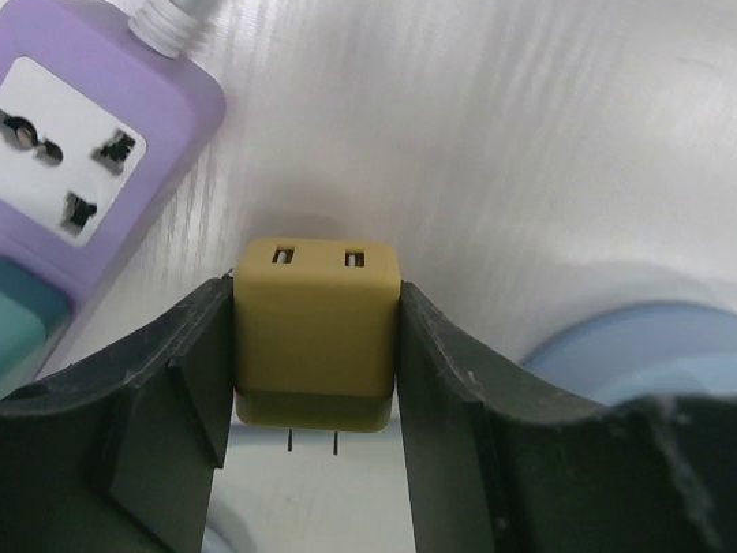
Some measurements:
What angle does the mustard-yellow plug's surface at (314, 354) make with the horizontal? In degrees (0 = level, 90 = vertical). 3 deg.
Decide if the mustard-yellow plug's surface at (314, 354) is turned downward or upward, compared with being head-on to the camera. Down.
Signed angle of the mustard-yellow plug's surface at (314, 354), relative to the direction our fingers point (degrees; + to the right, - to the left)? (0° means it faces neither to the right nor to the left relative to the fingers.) -2
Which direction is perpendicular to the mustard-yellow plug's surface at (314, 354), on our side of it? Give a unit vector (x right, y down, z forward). x=0.02, y=0.35, z=-0.93
